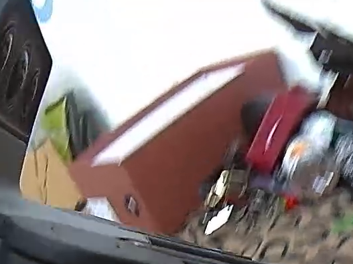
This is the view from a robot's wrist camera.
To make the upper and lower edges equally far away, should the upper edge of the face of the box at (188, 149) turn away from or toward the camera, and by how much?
turn it 3 degrees toward the camera
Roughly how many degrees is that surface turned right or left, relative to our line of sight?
35 degrees right
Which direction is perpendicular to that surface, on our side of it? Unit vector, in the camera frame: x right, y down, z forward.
(0.55, -0.06, -0.83)
